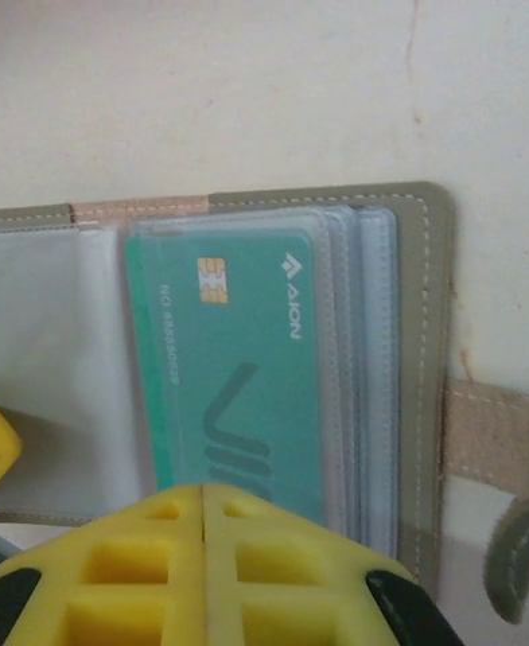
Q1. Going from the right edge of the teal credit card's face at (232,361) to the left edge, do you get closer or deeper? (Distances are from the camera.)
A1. deeper

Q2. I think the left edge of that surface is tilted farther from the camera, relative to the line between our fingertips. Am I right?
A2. yes

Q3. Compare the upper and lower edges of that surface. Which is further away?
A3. lower

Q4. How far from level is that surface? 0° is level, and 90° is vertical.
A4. 7°

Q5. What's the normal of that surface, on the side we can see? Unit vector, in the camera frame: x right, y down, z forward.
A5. x=-0.41, y=0.25, z=-0.88

